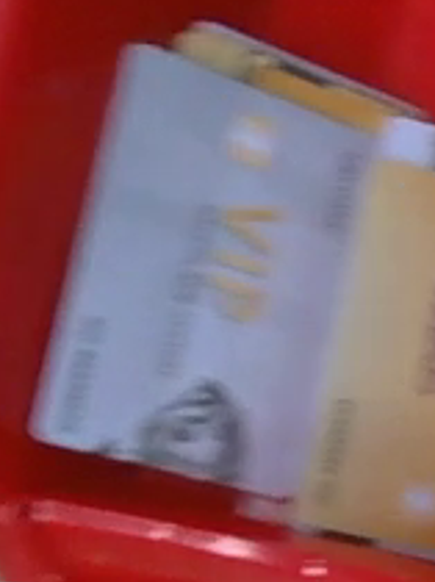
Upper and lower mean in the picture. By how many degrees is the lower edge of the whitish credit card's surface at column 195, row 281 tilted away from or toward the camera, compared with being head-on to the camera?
Toward by 8°
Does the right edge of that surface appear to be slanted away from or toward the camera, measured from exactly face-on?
Away
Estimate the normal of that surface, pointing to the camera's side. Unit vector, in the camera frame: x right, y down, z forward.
(0.17, -0.13, -0.98)
